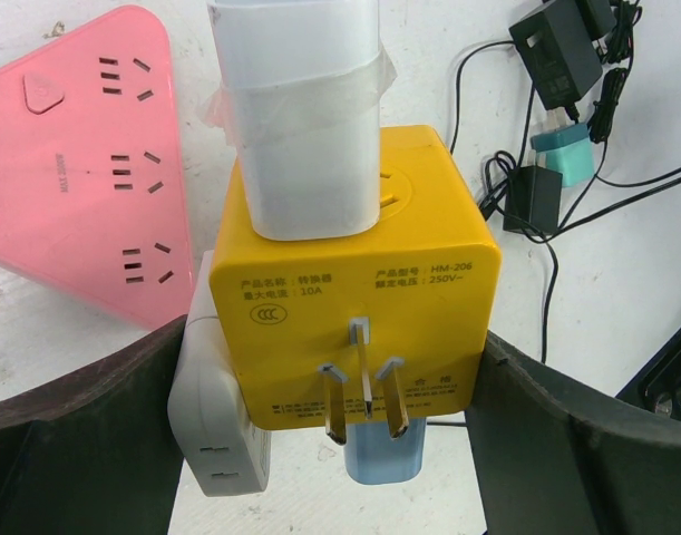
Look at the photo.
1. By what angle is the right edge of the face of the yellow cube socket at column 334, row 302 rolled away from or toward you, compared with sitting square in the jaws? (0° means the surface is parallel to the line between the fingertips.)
6 degrees away from me
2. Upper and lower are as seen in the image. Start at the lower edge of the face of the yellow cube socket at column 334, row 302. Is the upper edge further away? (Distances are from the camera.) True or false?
False
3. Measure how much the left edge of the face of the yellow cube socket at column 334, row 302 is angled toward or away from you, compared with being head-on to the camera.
6 degrees toward me
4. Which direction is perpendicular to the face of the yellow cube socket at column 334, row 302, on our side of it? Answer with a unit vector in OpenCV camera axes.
[0.09, 0.59, -0.80]
